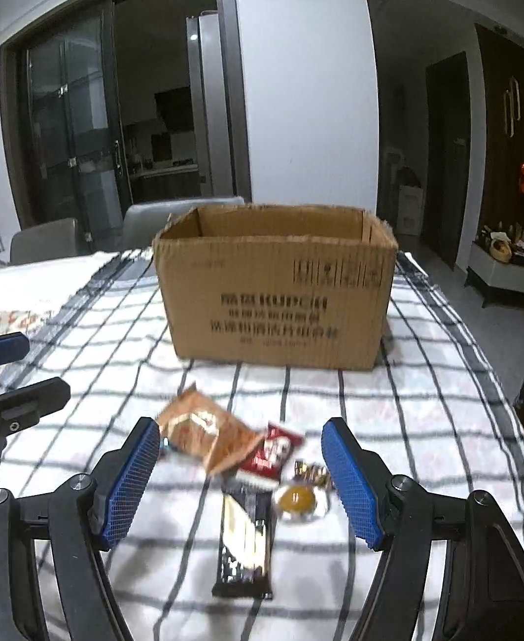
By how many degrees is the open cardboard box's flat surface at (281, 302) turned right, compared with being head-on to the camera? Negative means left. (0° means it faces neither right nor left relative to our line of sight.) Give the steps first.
Normal (right, down, forward): x=-0.13, y=0.58, z=-0.81
Result: -5

